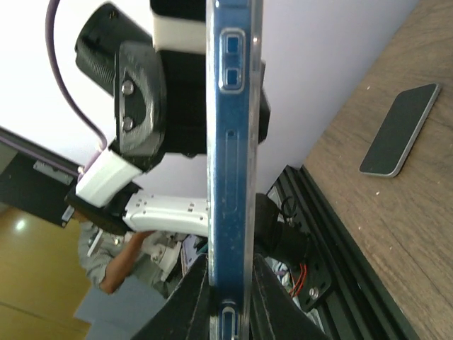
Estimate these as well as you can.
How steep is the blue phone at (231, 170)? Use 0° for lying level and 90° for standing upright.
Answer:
28°
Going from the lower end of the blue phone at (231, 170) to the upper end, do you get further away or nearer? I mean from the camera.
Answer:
Nearer
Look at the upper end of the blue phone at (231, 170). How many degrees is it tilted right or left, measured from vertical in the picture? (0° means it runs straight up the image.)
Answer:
Right by 1°
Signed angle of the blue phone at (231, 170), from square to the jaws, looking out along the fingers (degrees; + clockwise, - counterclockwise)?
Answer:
1
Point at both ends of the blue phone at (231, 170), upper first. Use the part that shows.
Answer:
(234, 0) and (228, 339)
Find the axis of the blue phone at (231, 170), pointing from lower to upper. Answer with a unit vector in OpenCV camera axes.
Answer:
x=0.01, y=-0.97, z=-0.26
